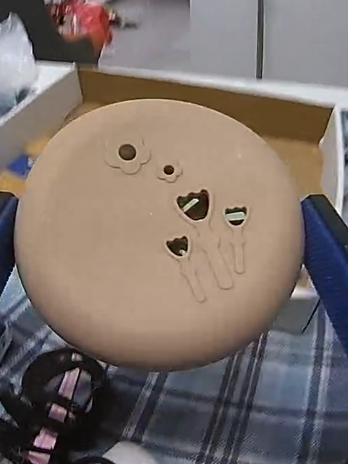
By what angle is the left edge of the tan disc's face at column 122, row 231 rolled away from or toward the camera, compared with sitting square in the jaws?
0 degrees
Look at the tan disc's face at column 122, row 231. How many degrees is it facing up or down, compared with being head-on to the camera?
up by 24 degrees
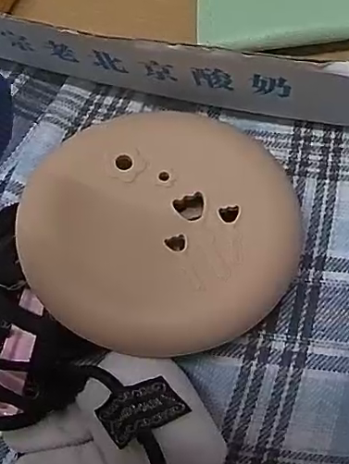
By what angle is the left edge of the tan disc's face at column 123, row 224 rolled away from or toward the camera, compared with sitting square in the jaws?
away from the camera by 2 degrees
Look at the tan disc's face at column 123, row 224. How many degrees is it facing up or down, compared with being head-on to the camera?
up by 25 degrees
